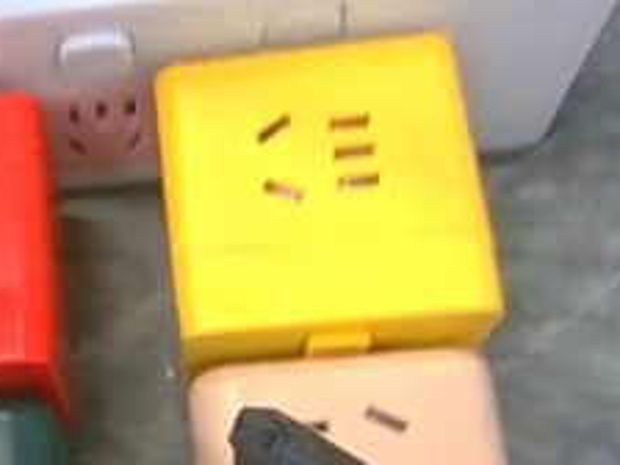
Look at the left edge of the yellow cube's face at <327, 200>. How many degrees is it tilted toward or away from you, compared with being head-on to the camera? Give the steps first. Normal (right, down, forward): (0.09, -0.32, -0.94)
Result: 6° toward me
